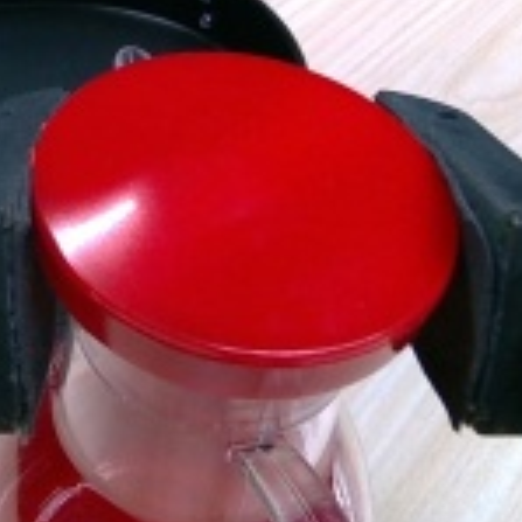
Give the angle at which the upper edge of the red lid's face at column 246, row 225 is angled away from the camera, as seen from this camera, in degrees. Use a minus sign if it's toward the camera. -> 42
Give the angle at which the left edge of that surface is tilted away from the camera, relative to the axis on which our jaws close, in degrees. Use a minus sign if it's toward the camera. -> -4
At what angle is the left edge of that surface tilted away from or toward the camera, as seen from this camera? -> 11 deg toward
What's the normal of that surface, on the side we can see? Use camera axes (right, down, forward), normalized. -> [0.16, -0.63, -0.76]
